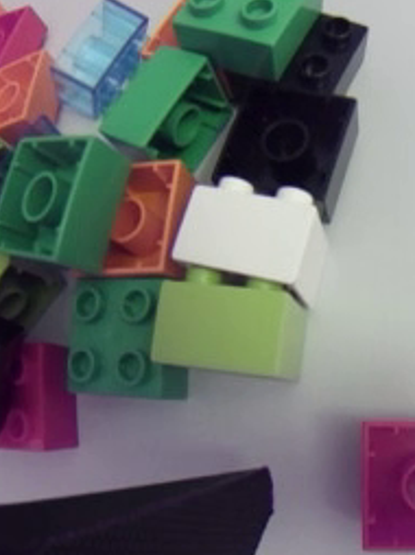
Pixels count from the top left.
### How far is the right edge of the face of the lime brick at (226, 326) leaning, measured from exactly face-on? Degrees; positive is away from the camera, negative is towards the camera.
-17

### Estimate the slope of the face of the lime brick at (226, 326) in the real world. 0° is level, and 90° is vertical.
1 degree

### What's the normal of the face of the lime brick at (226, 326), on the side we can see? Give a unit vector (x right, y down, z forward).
(-0.33, -0.22, -0.92)

